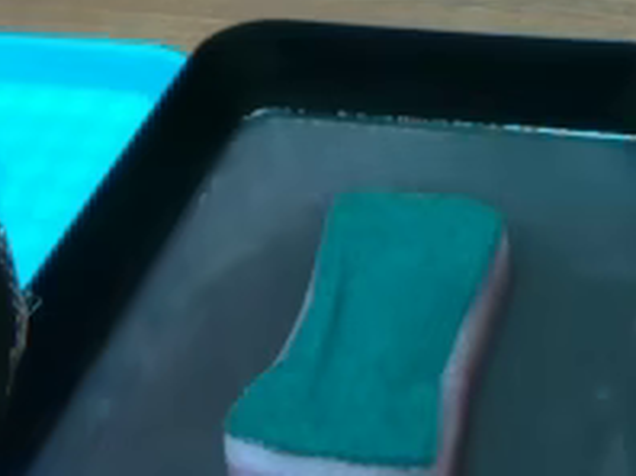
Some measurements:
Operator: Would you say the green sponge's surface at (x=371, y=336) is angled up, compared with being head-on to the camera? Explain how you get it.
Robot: Normal (right, down, forward): x=-0.10, y=-0.72, z=-0.68
Result: yes
